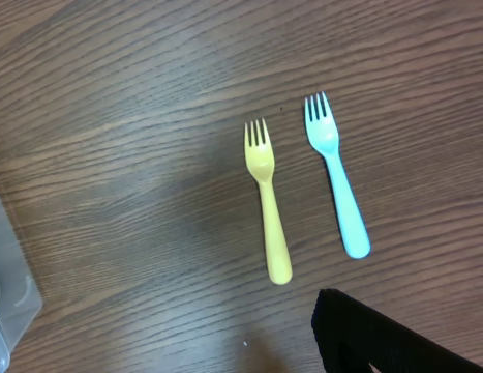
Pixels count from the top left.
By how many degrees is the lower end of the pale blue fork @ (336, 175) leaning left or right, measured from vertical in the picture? 18 degrees right
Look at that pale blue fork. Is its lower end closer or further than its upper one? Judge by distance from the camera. Further
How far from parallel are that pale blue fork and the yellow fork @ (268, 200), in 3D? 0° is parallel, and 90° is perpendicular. 8 degrees
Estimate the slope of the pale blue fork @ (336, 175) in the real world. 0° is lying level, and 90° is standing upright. 1 degree
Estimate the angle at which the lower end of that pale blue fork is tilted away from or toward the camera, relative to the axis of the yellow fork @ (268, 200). 3 degrees away
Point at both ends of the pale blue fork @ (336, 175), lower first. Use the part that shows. (363, 258) and (311, 96)
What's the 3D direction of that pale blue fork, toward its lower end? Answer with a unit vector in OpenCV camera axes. x=0.32, y=0.93, z=0.18
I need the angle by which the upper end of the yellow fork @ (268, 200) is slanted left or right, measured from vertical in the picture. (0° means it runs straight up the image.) 10 degrees left
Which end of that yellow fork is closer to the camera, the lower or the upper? Upper
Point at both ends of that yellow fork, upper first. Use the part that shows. (253, 120) and (283, 284)
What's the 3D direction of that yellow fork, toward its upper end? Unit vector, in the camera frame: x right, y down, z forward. x=-0.18, y=-0.97, z=-0.16
